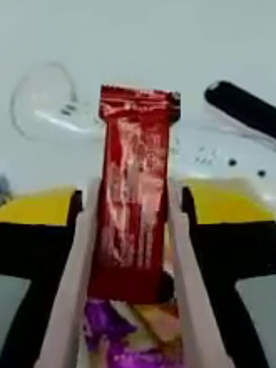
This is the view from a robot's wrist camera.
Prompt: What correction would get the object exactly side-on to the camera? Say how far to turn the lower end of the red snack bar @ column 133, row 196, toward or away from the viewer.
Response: turn it 13 degrees away from the viewer

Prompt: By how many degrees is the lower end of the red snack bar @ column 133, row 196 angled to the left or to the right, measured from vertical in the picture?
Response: 4 degrees left

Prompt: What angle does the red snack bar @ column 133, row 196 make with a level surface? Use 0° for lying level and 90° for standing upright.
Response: 18 degrees

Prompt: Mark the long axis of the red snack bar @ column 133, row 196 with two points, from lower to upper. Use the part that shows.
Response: column 125, row 302 and column 141, row 88

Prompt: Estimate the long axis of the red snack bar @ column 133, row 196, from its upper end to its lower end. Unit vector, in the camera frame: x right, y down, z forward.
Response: x=-0.06, y=0.97, z=-0.24

